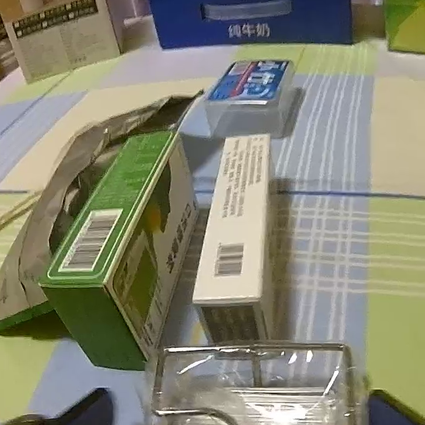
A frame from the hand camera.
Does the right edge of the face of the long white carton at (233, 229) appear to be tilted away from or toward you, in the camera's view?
Toward.
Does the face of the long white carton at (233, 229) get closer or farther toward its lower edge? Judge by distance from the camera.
Closer.
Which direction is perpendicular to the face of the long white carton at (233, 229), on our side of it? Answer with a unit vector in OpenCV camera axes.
(-0.20, -0.78, -0.59)
